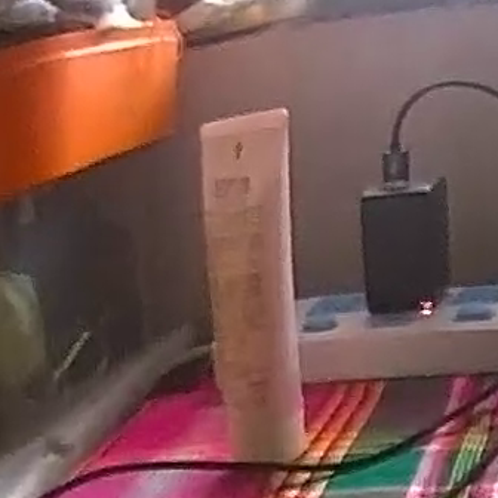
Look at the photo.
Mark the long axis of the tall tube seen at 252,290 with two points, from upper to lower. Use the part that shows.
245,113 and 272,466
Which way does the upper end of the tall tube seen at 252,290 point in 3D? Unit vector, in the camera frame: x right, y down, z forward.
x=-0.13, y=-0.99, z=-0.09
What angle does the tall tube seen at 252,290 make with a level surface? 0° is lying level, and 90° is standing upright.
84°
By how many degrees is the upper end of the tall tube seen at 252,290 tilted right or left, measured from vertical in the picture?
Left by 4°
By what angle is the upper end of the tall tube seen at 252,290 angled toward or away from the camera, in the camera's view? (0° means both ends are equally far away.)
Toward by 8°
